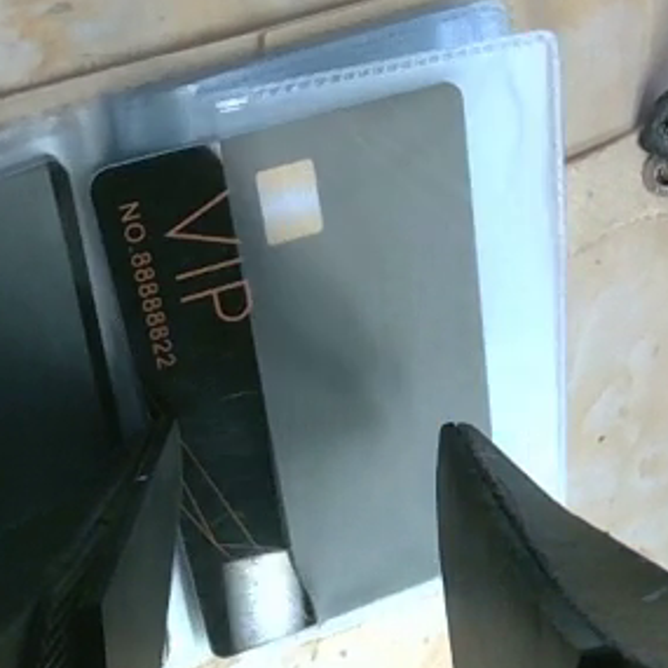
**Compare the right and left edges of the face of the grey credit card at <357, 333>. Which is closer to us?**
The left edge.

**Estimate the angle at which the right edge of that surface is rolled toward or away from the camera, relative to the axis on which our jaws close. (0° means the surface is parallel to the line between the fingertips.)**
Away from the camera by 37 degrees.

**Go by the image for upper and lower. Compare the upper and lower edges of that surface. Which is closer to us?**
The upper edge.

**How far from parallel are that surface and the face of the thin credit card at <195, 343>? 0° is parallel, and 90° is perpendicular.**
6 degrees.

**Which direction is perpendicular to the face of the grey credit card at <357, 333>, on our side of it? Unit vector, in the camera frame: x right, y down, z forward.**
(0.63, 0.25, -0.74)

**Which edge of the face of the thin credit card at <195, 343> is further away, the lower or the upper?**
The lower edge.

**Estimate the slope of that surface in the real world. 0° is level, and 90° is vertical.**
8 degrees.

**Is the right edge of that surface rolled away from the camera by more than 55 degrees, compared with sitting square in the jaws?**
No.

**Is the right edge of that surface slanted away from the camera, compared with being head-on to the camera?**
Yes.

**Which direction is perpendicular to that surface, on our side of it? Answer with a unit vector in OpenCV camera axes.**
(0.55, 0.29, -0.78)

